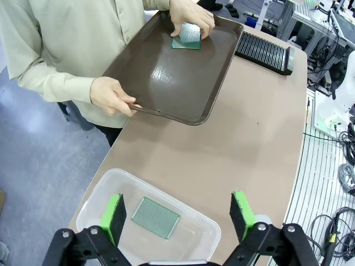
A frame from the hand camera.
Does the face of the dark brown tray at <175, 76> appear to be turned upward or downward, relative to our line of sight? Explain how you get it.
Normal (right, down, forward): [-0.07, -0.39, -0.92]
Result: Upward
